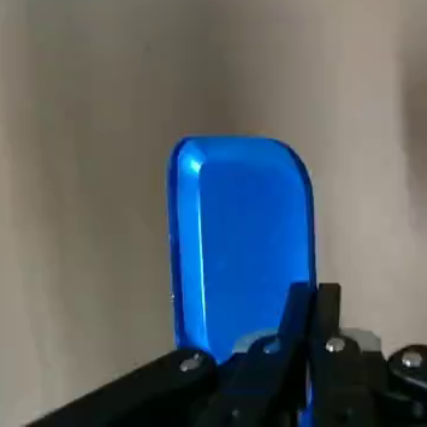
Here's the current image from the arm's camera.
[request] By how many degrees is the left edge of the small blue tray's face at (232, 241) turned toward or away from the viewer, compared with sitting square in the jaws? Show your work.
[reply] Normal (right, down, forward): x=-0.37, y=0.19, z=-0.91
Line between the fingertips: x=0.96, y=0.01, z=-0.27
Result: 6 degrees away
